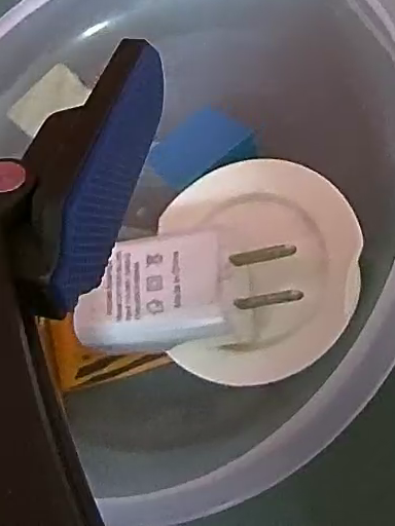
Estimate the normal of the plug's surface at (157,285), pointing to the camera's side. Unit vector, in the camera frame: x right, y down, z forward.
(-0.45, -0.29, -0.84)

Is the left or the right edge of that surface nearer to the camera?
Right.

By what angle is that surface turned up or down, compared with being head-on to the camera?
18° up.

